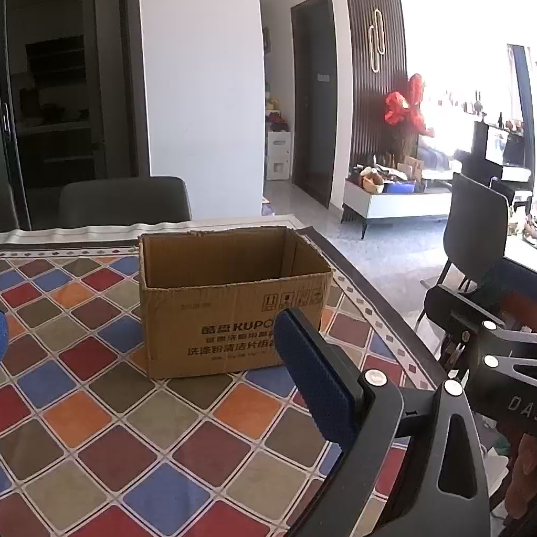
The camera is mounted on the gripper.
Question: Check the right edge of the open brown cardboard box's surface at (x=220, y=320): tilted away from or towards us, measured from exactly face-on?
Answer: Away.

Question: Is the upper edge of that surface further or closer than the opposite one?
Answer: Closer.

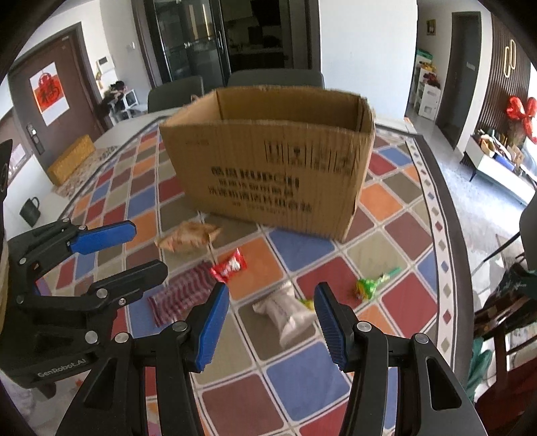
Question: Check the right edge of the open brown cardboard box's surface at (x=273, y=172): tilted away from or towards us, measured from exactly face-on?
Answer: Towards.

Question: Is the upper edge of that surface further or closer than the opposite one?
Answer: Closer.

